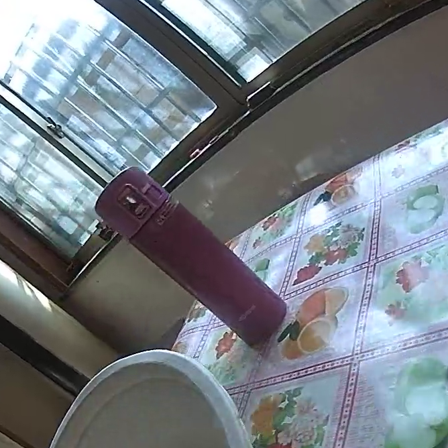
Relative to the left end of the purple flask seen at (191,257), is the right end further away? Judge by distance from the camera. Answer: Yes
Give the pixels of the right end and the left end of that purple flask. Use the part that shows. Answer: (272,333) and (109,183)
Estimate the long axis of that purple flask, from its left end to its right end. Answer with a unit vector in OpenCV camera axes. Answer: [0.68, 0.69, 0.25]
